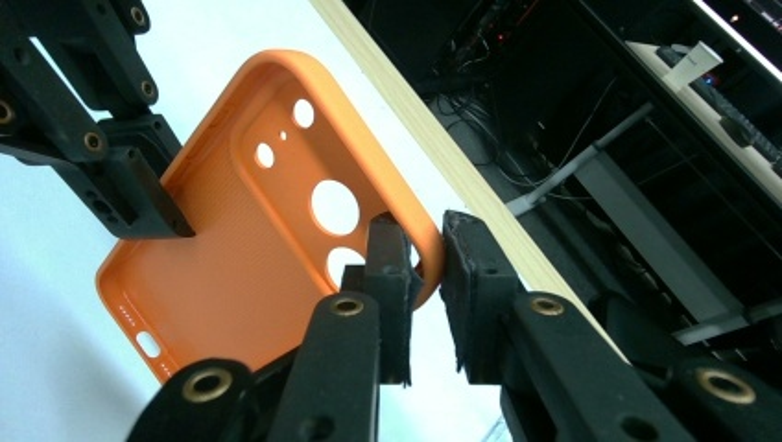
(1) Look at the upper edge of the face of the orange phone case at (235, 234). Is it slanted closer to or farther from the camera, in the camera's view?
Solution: closer
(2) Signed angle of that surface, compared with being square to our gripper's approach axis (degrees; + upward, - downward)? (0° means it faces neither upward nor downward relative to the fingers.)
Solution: -2
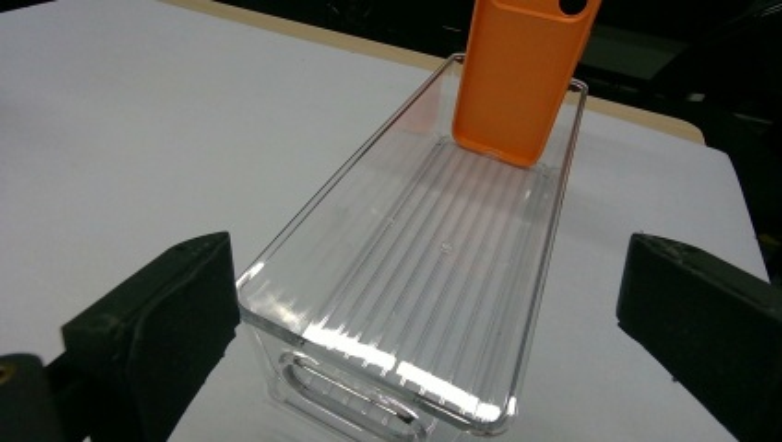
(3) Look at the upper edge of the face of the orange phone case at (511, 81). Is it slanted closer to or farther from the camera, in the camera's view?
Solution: closer
